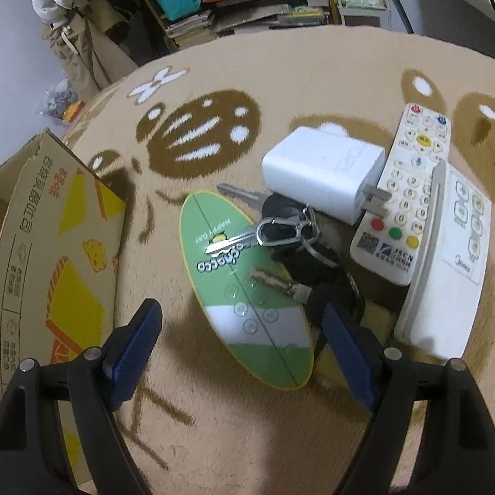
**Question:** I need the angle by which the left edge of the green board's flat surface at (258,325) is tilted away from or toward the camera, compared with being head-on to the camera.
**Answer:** 13 degrees away

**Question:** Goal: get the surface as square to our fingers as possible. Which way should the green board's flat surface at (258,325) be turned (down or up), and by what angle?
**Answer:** turn it 34 degrees down

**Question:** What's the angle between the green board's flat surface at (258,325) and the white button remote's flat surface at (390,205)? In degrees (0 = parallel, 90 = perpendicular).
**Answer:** 5 degrees

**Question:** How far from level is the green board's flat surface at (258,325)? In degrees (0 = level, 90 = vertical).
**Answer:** 5 degrees

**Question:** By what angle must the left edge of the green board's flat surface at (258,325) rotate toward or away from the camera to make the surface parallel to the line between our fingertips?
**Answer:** turn it 17 degrees toward the camera

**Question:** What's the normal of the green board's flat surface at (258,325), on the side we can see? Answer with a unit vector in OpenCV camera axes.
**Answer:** [-0.26, -0.27, -0.93]

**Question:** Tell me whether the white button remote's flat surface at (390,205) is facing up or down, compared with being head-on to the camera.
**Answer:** up

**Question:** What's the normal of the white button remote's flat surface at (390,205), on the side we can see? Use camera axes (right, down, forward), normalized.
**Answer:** [-0.30, -0.34, -0.89]

